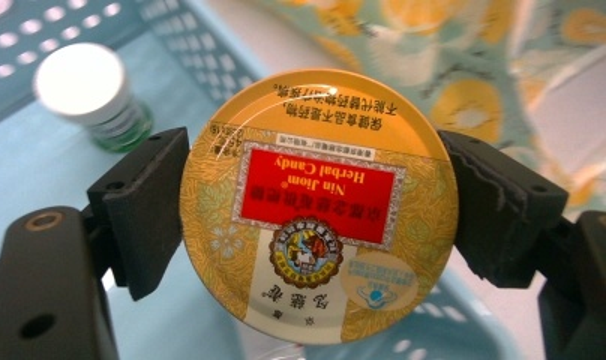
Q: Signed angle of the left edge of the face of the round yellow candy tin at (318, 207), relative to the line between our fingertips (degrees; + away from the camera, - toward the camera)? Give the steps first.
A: Normal (right, down, forward): (-0.03, 0.01, -1.00)
Line between the fingertips: (1.00, 0.00, 0.05)
Result: 4
